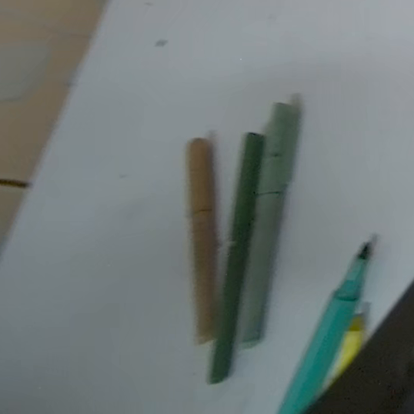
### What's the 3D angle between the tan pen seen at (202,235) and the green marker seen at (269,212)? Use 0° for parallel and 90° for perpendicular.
27°

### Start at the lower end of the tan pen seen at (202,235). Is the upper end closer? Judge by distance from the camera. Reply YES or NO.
NO

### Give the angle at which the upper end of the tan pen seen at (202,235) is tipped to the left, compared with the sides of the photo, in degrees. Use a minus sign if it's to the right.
2

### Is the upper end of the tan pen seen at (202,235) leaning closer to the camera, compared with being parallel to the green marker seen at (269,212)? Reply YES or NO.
NO

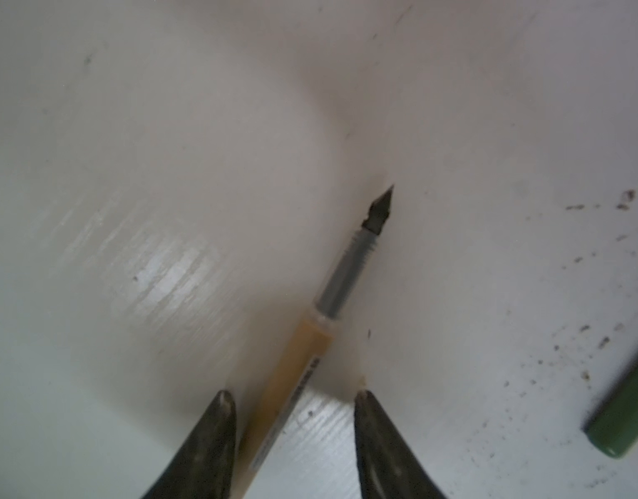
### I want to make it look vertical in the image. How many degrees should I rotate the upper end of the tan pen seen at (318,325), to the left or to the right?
turn it 28° left

